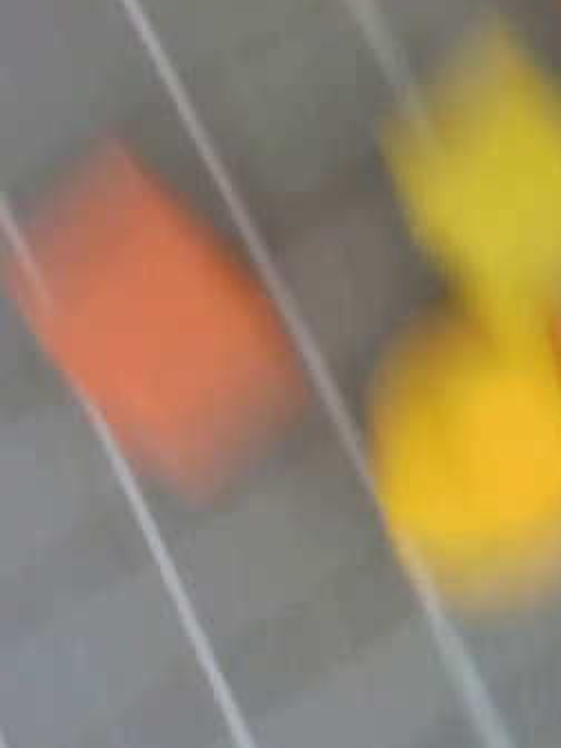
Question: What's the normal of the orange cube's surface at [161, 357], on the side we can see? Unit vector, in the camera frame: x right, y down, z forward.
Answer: (-0.40, -0.13, -0.91)

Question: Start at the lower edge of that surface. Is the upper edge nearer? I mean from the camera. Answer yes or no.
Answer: No

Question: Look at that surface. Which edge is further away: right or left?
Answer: Left

